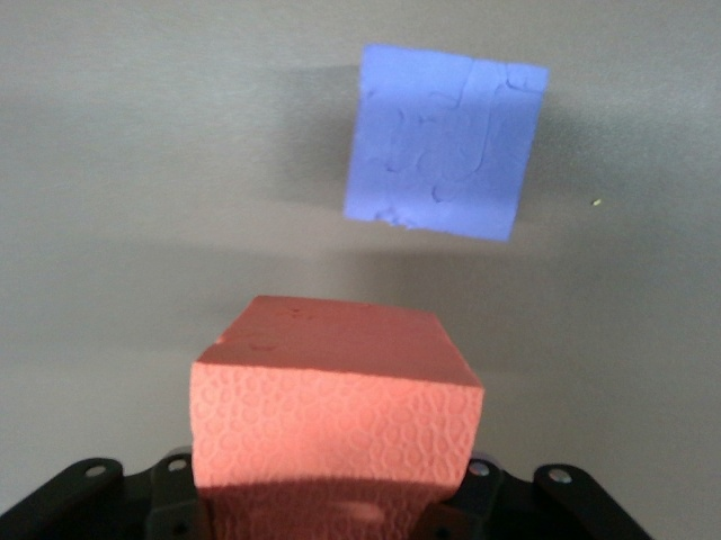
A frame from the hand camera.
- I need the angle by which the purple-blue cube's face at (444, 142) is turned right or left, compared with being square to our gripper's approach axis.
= 2° left
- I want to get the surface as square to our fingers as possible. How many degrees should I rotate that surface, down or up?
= turn it 14° up
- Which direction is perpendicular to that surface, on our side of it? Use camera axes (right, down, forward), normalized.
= [-0.04, 0.31, -0.95]
